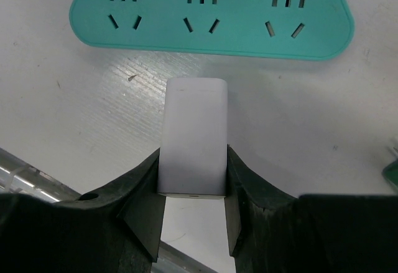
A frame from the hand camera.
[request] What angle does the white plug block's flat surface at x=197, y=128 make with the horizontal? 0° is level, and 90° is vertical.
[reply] 28 deg.
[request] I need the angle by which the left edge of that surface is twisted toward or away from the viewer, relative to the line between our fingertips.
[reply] 1 deg toward the viewer.
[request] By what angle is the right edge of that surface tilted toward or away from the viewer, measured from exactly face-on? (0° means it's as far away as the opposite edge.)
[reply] 2 deg toward the viewer.
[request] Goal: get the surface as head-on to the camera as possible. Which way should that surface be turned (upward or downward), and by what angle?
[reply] Turn it 11 deg downward.
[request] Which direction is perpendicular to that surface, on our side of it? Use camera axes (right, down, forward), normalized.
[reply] [-0.02, -0.16, -0.99]
